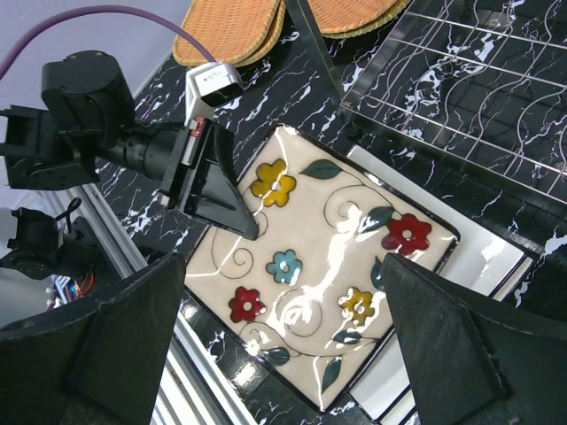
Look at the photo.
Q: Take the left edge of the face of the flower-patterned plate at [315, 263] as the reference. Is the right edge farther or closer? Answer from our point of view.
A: Closer.
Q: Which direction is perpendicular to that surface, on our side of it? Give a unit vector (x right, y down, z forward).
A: (-0.27, -0.07, -0.96)
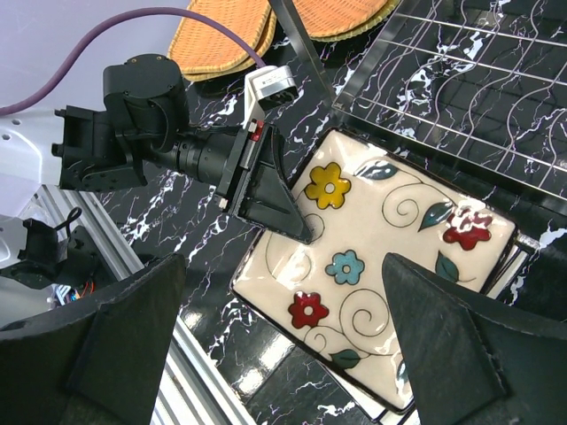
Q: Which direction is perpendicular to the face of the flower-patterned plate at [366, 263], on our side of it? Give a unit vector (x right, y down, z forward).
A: (-0.41, -0.24, -0.88)
